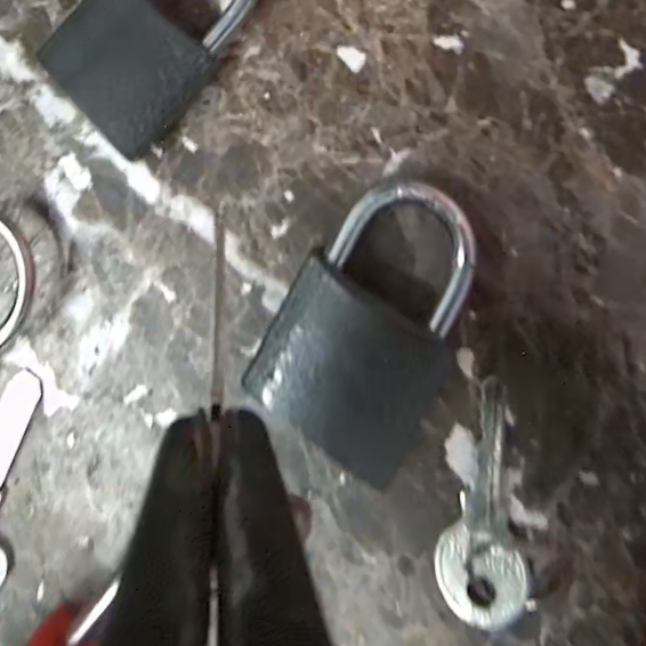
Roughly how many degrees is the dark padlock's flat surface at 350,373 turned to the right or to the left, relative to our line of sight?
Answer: to the left by 3 deg
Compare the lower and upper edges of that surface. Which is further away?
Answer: the lower edge
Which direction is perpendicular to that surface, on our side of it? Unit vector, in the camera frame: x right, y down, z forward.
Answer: x=-0.08, y=0.21, z=-0.98
